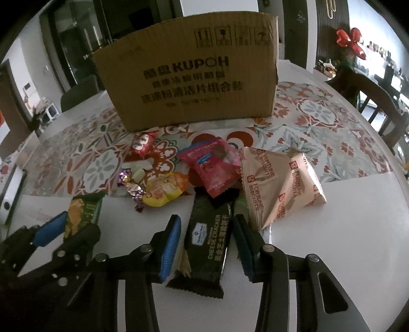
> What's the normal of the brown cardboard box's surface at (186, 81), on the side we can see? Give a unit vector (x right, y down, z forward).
[-0.03, 0.79, -0.62]
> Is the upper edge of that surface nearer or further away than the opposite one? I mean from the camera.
nearer
